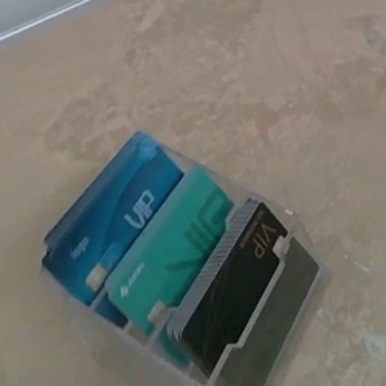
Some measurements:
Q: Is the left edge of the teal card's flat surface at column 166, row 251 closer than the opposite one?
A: Yes
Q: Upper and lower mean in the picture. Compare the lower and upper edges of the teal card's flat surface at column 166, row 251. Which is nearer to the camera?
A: The lower edge
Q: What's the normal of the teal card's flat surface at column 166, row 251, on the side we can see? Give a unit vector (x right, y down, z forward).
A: x=0.49, y=-0.21, z=-0.85
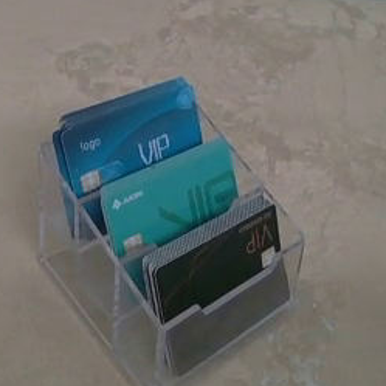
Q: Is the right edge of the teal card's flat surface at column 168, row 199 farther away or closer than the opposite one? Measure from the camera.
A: Farther away
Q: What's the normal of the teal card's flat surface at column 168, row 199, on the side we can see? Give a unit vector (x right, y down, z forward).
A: x=0.70, y=0.01, z=-0.71
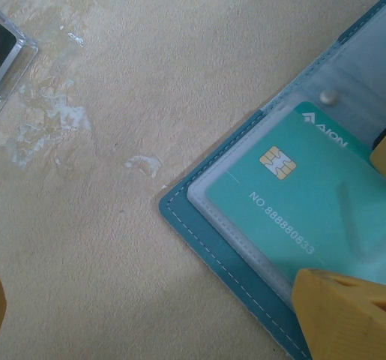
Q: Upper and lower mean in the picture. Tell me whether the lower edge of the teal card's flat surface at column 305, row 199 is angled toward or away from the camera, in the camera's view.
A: Toward the camera
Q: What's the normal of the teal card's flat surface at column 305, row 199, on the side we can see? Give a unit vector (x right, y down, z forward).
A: x=-0.02, y=-0.24, z=-0.97
